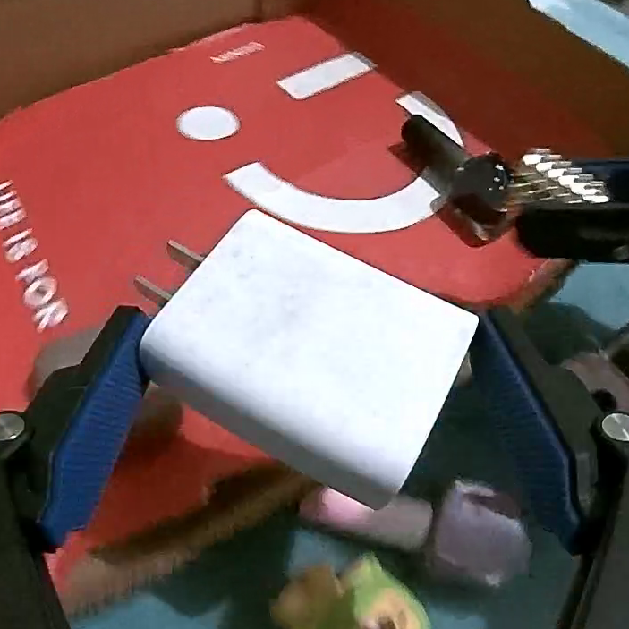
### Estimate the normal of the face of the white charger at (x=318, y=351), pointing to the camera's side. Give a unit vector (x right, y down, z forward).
x=0.09, y=-0.43, z=-0.90

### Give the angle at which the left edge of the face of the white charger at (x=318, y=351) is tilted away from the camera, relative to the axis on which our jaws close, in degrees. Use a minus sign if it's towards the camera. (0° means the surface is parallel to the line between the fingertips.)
-4

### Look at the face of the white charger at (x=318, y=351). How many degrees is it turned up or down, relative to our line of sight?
Up by 22 degrees

